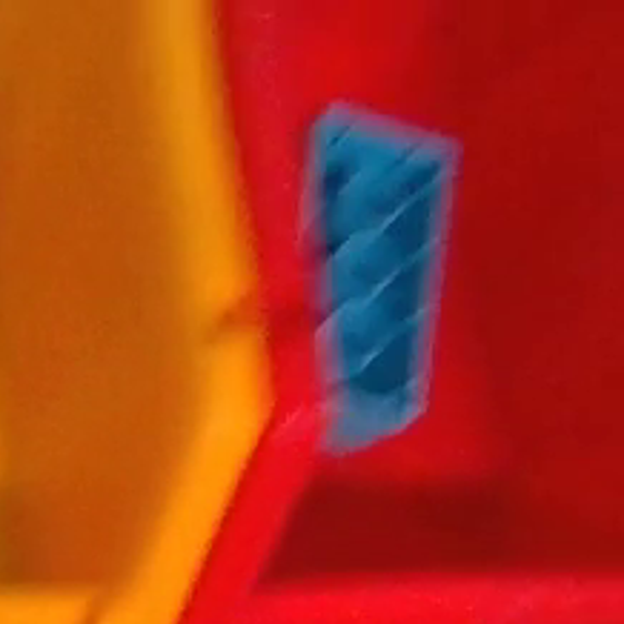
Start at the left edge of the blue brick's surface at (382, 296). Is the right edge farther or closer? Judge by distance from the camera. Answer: farther
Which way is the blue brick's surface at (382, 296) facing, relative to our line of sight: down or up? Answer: up
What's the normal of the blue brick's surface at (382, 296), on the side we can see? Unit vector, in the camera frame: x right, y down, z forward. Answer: (0.51, -0.40, -0.76)
